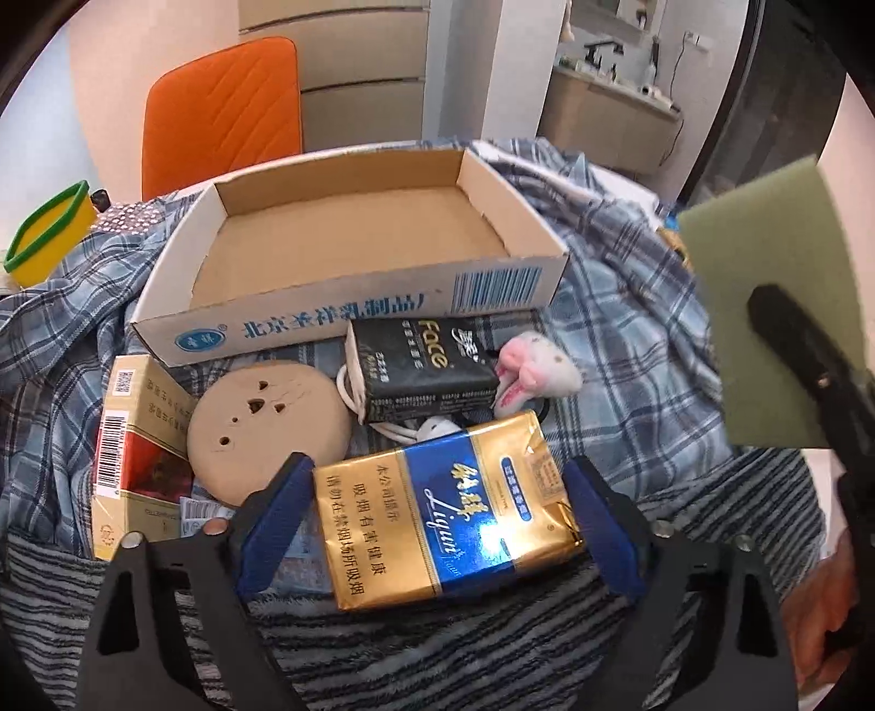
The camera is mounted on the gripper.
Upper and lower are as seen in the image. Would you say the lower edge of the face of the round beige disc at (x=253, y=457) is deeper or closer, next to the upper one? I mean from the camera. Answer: closer
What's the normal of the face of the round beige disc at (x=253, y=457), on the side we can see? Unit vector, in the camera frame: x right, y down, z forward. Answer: (0.10, -0.80, -0.60)
